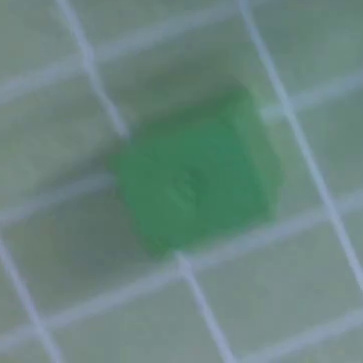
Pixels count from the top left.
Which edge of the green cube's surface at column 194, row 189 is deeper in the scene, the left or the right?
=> the left edge
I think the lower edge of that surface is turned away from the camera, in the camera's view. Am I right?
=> yes
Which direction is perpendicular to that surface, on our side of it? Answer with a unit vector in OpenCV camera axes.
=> x=-0.16, y=0.29, z=-0.94
